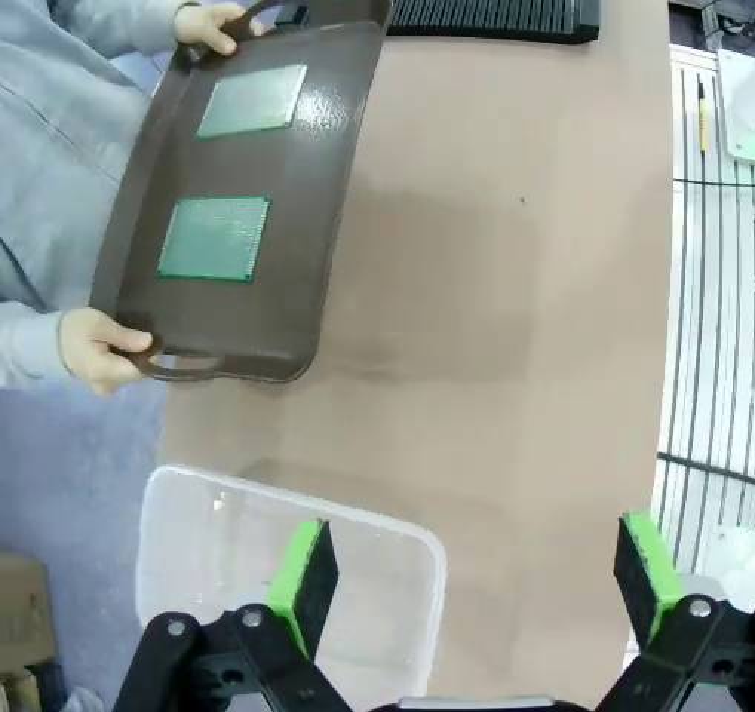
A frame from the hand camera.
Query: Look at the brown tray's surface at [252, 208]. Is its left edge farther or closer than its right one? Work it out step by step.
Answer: Normal (right, down, forward): (-0.35, -0.17, -0.92)
Result: Farther.
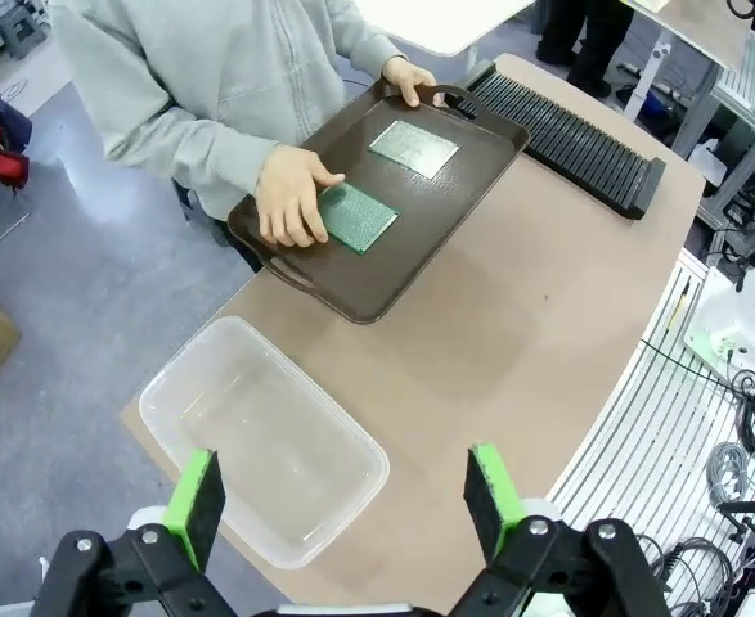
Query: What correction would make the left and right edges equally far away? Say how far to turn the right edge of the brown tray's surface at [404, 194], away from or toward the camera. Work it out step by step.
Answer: Normal (right, down, forward): (-0.08, -0.43, -0.90)
Result: Turn it away from the camera by 2 degrees.
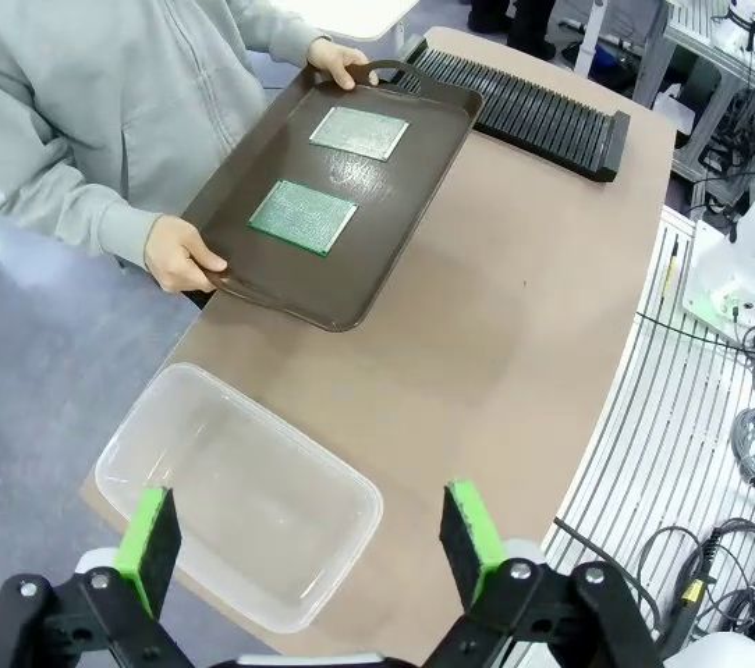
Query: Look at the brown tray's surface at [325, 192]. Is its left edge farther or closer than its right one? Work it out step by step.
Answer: Normal (right, down, forward): (-0.14, -0.41, -0.90)
Result: Farther.
